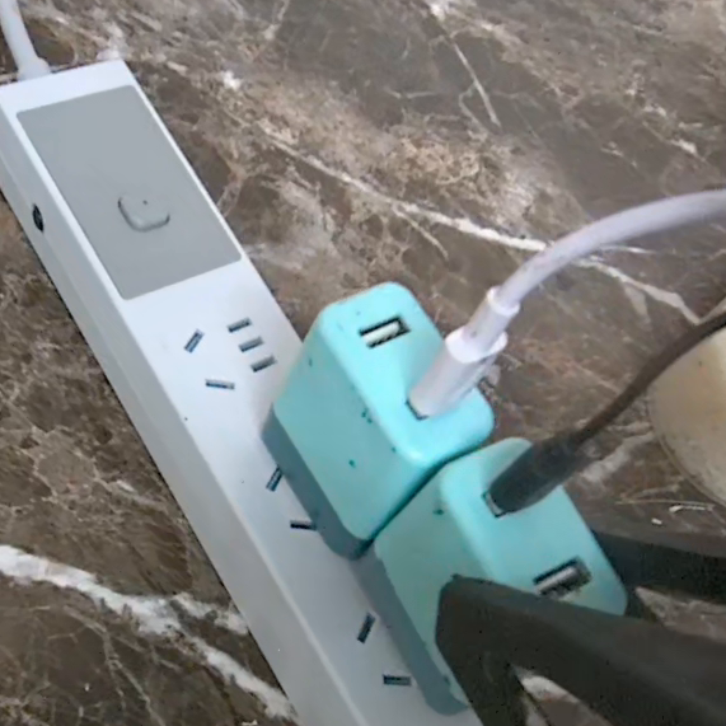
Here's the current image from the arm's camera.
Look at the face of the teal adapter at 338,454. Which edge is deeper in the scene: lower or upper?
lower
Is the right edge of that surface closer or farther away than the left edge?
closer
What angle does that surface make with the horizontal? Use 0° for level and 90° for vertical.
88°
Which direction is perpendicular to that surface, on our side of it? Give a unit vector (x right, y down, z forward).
[-0.73, 0.28, -0.62]
